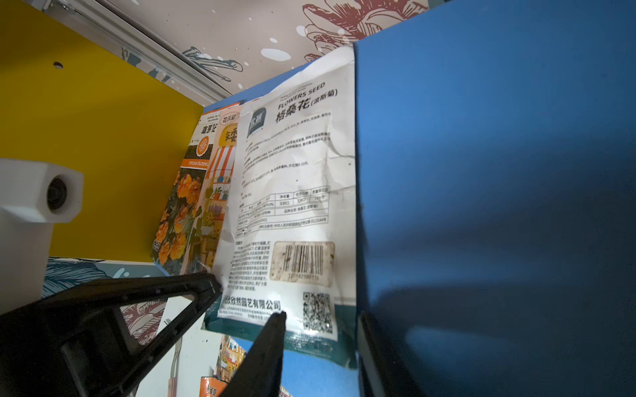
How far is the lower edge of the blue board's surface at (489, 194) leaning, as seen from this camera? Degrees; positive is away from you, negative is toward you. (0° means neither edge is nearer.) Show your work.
Normal (right, down, forward): (-0.61, -0.27, -0.74)
Result: -17
